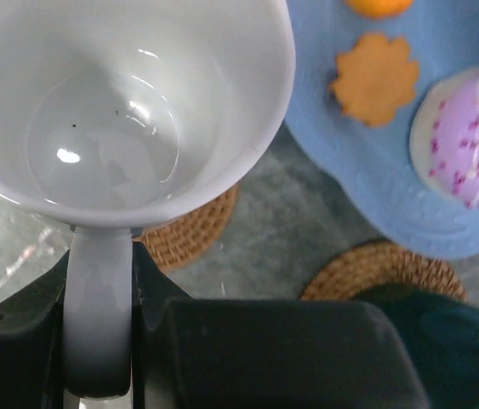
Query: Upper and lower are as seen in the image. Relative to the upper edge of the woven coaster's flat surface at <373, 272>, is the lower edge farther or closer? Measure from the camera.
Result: farther
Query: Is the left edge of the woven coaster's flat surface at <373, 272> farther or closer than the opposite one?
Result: closer
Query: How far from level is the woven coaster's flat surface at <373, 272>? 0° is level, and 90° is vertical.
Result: 4°
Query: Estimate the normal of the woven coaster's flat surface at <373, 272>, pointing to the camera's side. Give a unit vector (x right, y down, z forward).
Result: [0.34, 0.11, -0.93]
